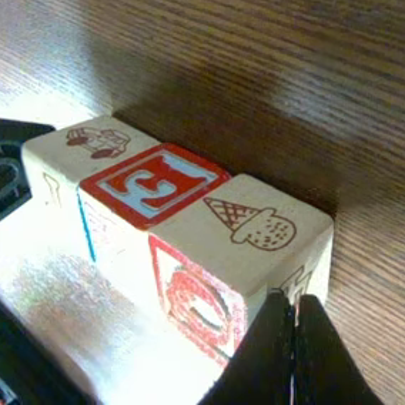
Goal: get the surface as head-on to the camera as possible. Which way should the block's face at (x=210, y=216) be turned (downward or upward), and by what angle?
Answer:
Turn it down by 53 degrees
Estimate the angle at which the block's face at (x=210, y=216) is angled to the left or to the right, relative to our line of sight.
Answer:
Left by 5 degrees
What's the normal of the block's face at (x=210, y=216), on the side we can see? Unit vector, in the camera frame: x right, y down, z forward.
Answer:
[-0.06, -0.82, -0.58]
